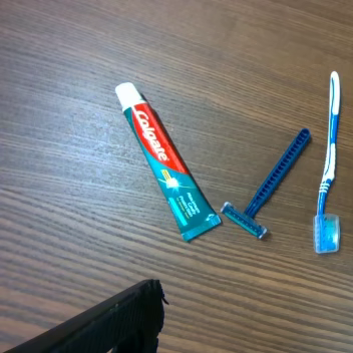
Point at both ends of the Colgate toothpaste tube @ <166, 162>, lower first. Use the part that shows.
<204, 232> and <123, 83>

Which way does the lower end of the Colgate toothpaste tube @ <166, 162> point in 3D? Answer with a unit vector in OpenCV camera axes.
[0.45, 0.88, -0.16]

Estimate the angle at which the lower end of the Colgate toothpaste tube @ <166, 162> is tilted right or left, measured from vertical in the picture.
Right by 29 degrees

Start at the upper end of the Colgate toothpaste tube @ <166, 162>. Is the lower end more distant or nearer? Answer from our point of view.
Nearer

